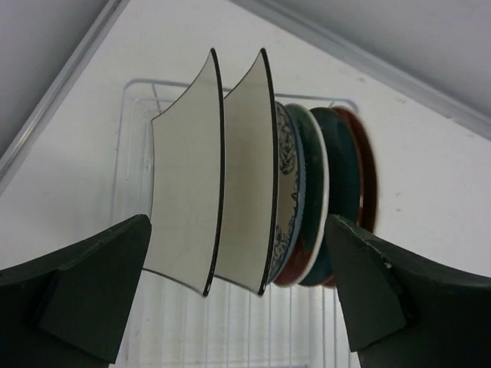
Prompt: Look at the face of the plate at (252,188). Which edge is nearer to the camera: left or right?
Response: right

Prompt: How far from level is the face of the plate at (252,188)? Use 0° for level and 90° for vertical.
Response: 66 degrees

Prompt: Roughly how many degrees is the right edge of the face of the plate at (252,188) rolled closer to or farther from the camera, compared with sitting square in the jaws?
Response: closer by 57 degrees

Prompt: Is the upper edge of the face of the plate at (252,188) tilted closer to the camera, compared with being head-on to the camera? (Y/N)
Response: N

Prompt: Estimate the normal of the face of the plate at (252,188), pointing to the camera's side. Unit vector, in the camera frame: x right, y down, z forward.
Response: (-0.85, -0.14, -0.51)

